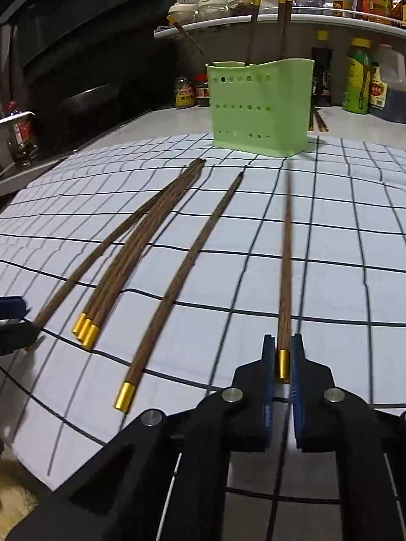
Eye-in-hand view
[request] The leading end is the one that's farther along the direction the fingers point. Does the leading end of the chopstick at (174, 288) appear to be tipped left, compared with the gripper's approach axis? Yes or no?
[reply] No
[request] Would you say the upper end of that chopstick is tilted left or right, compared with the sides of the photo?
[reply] Right
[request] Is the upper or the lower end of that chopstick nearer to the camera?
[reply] The lower end
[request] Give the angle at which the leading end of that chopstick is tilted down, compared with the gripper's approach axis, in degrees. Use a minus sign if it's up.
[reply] -32
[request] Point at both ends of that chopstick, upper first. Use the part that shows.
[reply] (243, 172) and (120, 411)
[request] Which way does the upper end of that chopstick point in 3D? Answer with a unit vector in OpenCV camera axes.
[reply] [0.34, -0.70, 0.63]
